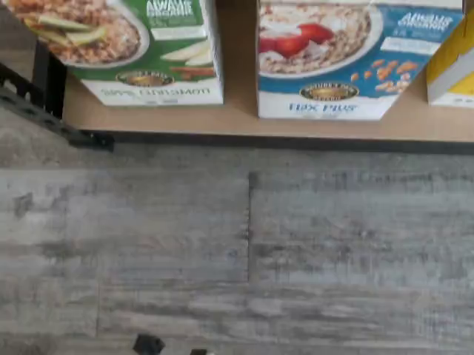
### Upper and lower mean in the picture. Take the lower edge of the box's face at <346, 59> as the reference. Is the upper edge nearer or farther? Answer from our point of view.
nearer

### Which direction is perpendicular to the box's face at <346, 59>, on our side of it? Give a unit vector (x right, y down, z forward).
x=-0.05, y=0.97, z=-0.23

